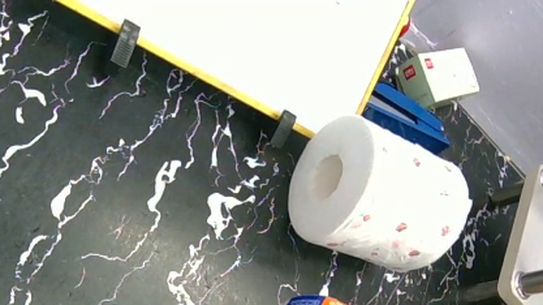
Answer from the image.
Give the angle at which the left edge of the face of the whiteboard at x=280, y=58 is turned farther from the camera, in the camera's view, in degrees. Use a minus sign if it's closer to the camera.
-28
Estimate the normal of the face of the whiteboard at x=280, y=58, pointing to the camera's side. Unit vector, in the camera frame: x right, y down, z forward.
x=0.46, y=0.08, z=-0.88
